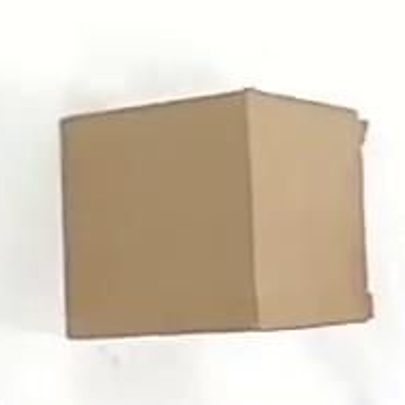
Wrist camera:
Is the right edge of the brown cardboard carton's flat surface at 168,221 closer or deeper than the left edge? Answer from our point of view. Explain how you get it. Normal (right, down, forward): [-0.59, 0.00, -0.80]
Result: Closer.
